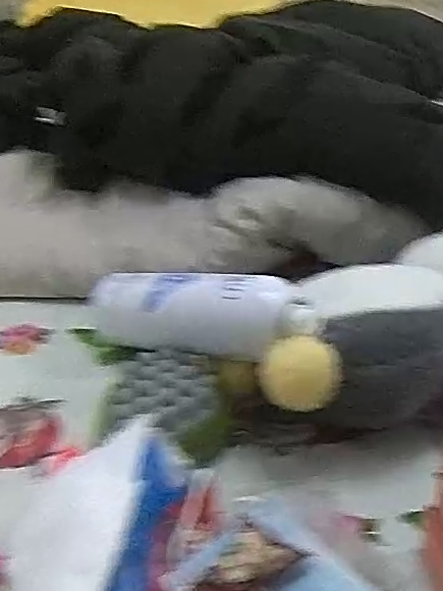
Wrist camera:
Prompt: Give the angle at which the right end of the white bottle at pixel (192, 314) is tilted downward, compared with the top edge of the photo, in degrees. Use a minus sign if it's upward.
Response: 3

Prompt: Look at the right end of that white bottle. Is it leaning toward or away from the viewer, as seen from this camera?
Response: toward

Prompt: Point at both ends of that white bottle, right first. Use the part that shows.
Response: (299, 320) and (87, 310)

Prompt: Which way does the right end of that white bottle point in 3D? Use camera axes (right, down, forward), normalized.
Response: x=0.72, y=0.05, z=-0.69

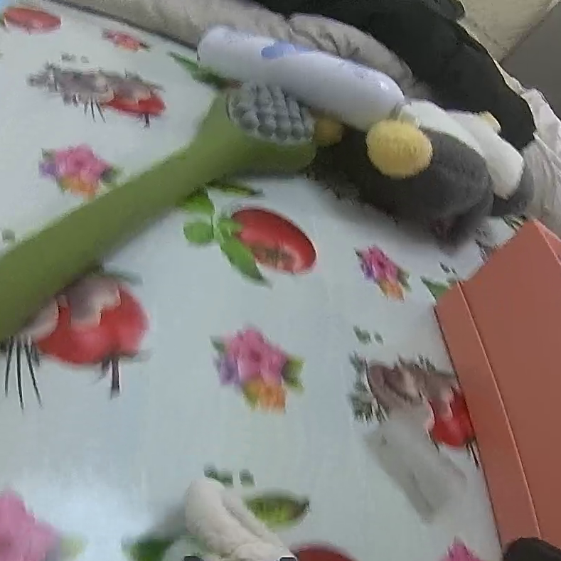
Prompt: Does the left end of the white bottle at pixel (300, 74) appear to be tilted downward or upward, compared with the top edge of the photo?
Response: up

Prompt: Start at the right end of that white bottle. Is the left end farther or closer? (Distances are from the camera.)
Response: farther

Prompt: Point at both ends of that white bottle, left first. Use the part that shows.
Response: (199, 43) and (398, 114)

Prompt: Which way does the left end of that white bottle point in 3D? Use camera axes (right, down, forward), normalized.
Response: x=-0.79, y=-0.49, z=0.37

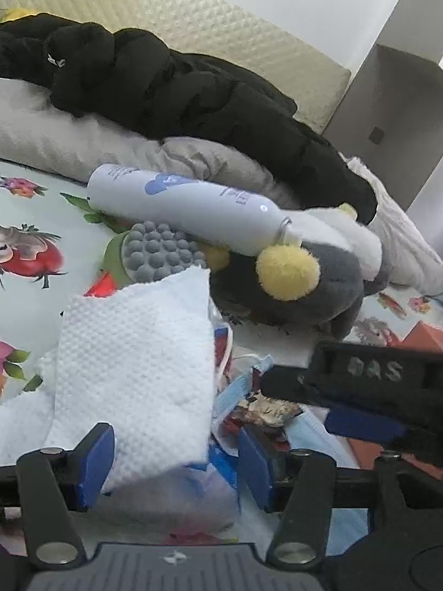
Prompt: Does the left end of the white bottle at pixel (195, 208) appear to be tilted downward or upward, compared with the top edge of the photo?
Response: up

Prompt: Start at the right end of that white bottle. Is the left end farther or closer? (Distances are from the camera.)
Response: farther

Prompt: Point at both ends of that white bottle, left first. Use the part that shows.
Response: (88, 183) and (300, 240)

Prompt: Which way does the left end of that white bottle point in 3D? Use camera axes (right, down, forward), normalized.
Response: x=-0.89, y=-0.33, z=0.30

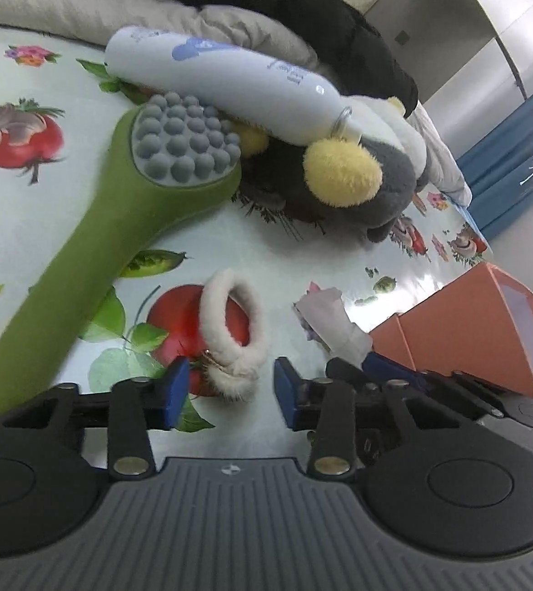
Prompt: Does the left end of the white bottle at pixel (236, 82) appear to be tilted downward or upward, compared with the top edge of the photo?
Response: up

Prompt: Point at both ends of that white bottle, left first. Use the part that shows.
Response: (107, 45) and (359, 138)

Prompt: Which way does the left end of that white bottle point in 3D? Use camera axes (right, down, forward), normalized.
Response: x=-0.86, y=-0.50, z=0.03

